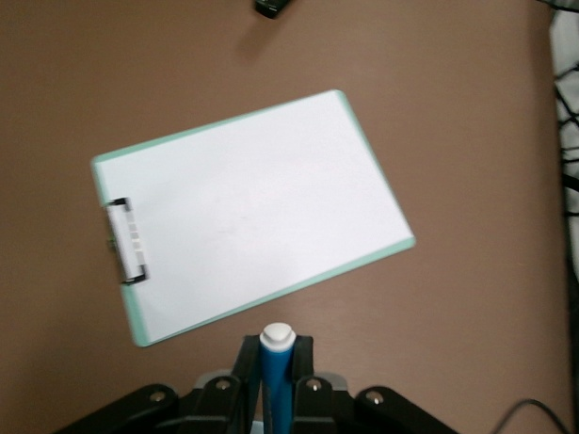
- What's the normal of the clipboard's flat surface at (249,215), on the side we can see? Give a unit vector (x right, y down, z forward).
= [0.04, -0.35, -0.94]
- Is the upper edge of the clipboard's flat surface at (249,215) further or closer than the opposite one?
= further
